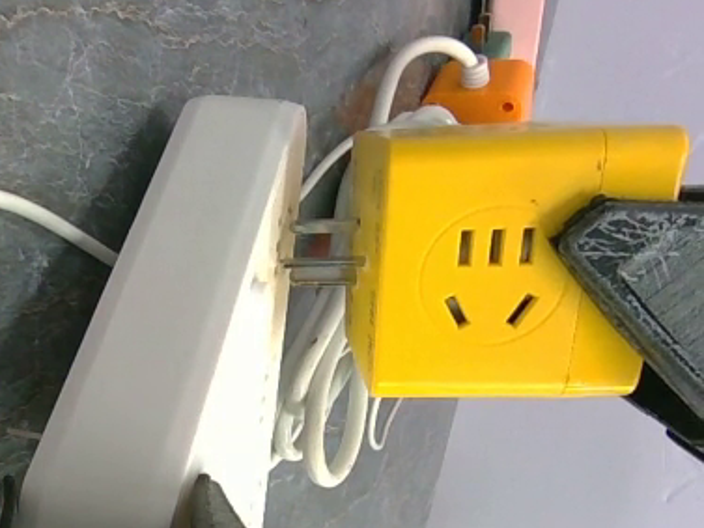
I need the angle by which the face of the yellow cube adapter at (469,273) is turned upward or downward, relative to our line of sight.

12° downward

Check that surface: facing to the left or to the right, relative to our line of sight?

To the right

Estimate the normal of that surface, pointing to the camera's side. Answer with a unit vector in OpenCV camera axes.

x=0.07, y=0.18, z=-0.98

